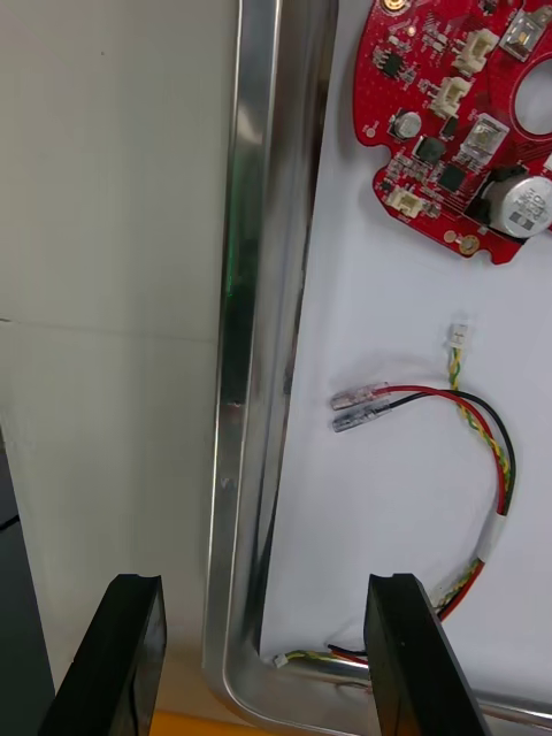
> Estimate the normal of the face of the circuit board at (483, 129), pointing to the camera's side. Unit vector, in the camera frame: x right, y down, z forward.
(-0.01, 0.46, -0.89)
